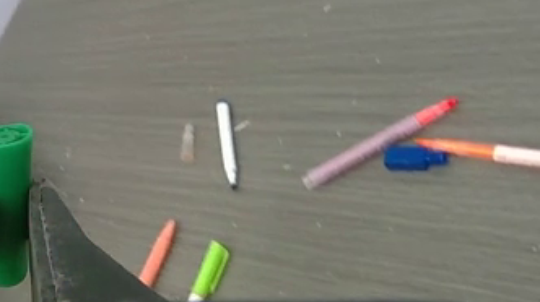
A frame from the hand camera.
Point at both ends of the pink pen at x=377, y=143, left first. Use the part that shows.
x=304, y=183 and x=457, y=99
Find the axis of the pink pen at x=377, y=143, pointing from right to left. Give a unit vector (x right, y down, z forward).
(-0.84, 0.53, 0.12)
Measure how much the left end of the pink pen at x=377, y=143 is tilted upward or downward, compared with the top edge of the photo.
downward by 29 degrees
